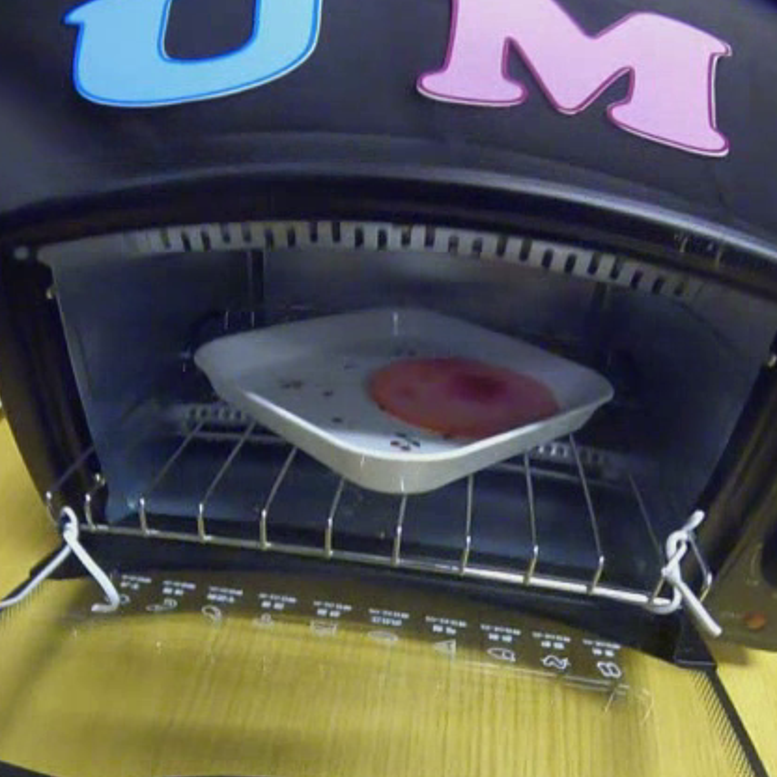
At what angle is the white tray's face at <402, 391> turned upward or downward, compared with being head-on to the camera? Upward by 63 deg
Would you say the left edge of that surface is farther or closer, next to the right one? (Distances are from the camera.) Closer
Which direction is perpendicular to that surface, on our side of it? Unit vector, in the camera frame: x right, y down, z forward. x=0.08, y=-0.89, z=-0.44
